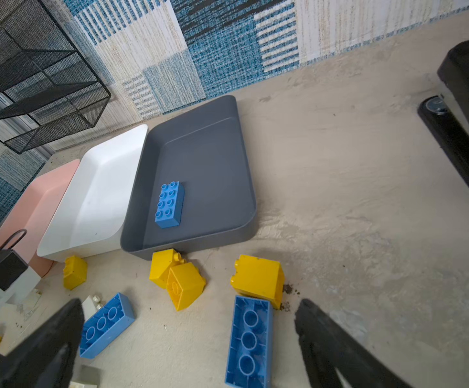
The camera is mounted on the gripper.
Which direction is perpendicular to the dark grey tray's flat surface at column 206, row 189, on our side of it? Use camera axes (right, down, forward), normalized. [-0.28, -0.61, -0.75]
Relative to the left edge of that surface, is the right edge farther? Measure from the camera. nope
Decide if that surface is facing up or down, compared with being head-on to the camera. up
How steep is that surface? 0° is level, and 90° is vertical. 1 degree
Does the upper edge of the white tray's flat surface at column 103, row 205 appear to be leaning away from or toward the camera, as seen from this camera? away from the camera
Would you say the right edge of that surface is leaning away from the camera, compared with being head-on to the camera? nope
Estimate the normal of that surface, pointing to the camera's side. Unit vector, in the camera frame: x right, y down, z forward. [-0.29, -0.61, -0.74]
